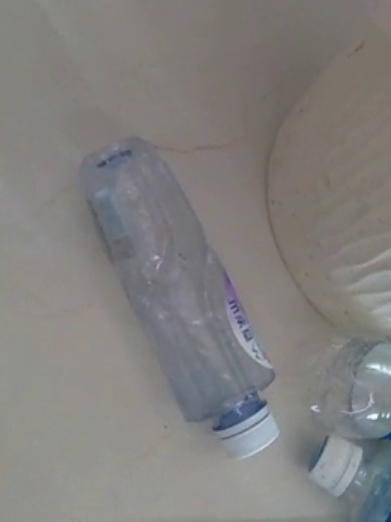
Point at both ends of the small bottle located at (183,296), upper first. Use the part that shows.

(109,146) and (260,450)

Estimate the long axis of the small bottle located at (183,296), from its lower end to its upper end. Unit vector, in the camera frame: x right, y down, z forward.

[-0.45, -0.89, 0.08]

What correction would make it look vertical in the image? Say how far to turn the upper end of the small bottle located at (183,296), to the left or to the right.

Turn it right by 26 degrees

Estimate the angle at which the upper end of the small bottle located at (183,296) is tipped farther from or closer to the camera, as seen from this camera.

Farther by 2 degrees

